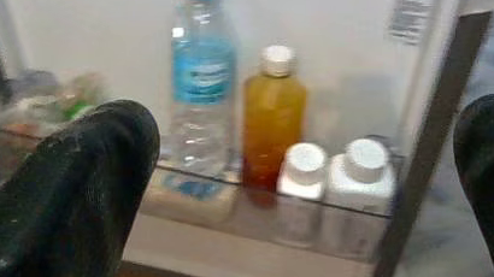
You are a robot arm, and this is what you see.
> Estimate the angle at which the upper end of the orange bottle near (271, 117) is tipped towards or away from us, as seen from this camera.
30° towards.
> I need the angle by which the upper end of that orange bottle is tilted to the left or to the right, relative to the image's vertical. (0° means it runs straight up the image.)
10° right.
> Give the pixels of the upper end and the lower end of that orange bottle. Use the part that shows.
(284, 46) and (258, 189)
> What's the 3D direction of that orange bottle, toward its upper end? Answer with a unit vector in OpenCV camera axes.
(0.13, -0.83, -0.53)
